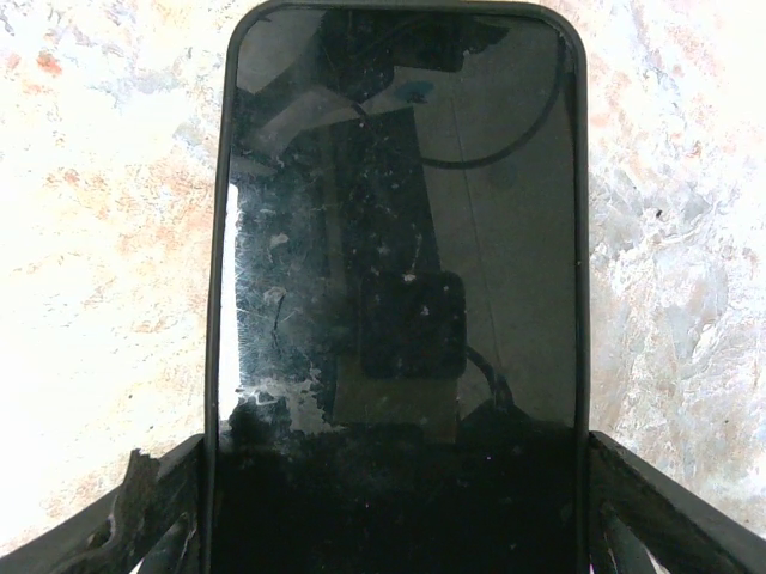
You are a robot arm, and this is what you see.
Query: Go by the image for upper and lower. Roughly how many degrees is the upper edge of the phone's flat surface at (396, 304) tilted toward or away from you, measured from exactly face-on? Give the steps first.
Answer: Normal (right, down, forward): x=0.04, y=-0.06, z=-1.00
Result: 1° away.
